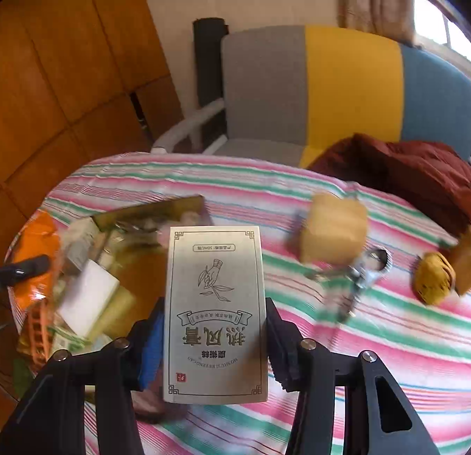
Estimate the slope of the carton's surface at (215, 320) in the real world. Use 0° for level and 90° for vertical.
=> 16°
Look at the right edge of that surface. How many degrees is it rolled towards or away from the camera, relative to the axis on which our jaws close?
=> 1° towards
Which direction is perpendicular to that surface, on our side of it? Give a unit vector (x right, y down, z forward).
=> [0.07, -0.52, -0.85]
